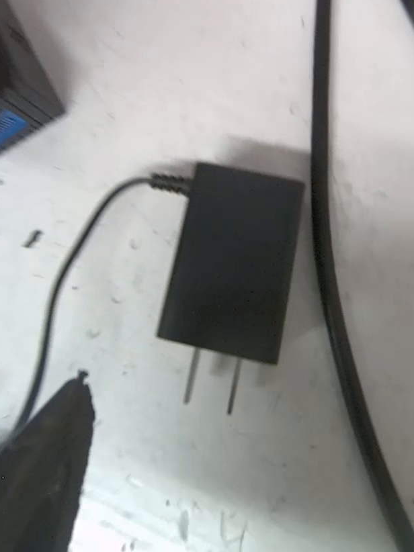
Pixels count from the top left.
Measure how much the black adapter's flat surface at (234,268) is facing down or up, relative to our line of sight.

Up by 3°

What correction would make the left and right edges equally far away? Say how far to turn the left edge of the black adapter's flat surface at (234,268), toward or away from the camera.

Turn it toward the camera by 5°

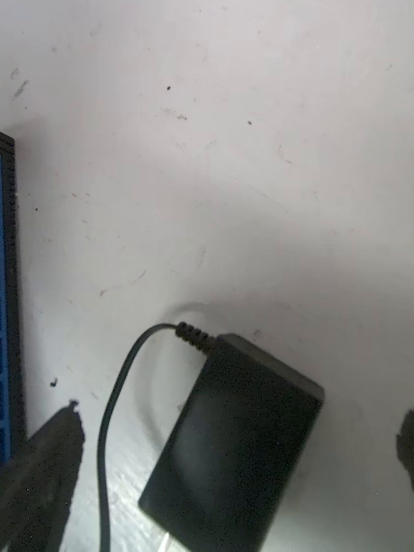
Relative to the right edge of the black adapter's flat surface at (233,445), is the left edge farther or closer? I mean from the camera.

Farther

